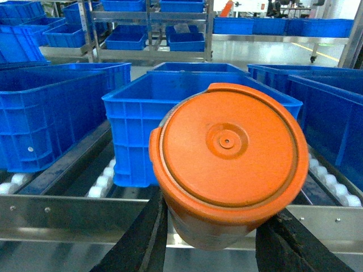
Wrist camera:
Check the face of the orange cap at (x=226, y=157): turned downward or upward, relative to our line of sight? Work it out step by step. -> Normal (right, down, forward): x=0.00, y=-0.38, z=-0.93
Result: Up.
